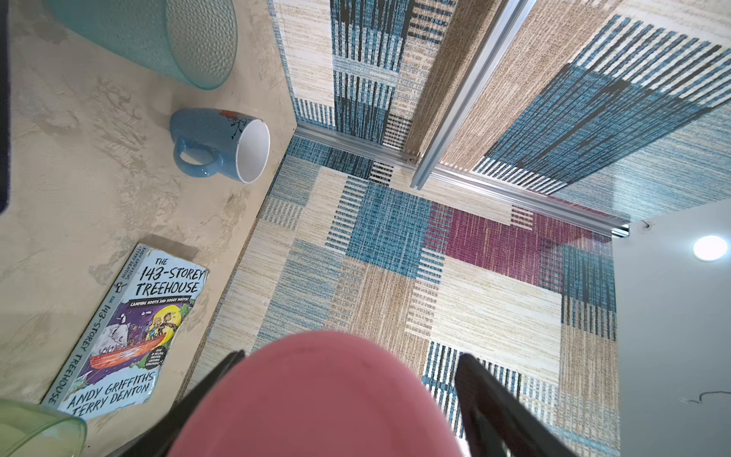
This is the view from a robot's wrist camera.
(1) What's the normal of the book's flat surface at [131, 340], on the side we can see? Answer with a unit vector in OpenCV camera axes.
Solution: x=0.96, y=0.28, z=-0.10
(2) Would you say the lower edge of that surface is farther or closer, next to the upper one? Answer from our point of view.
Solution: Farther.
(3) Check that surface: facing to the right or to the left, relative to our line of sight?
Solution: Right.
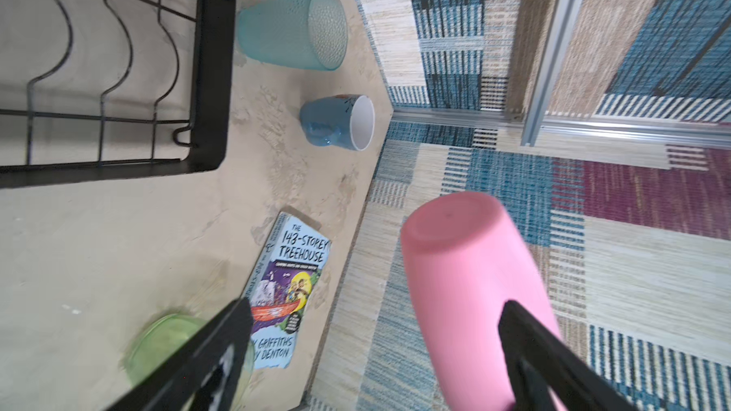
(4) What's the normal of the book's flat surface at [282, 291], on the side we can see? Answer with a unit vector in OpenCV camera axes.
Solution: x=0.87, y=0.14, z=-0.47
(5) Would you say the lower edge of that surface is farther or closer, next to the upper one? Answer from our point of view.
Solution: Farther.
